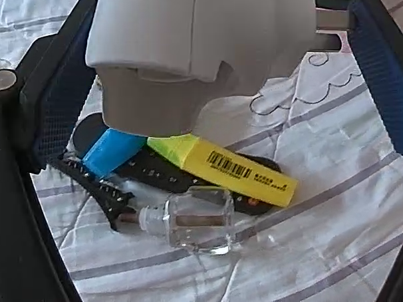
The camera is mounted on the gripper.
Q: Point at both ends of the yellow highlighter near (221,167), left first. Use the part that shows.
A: (150,134) and (295,194)
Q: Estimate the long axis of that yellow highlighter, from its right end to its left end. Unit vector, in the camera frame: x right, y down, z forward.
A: x=-0.90, y=-0.42, z=0.12
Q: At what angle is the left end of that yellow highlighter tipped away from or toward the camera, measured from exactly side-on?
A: 4° away from the camera
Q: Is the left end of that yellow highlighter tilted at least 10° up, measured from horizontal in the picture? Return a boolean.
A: true
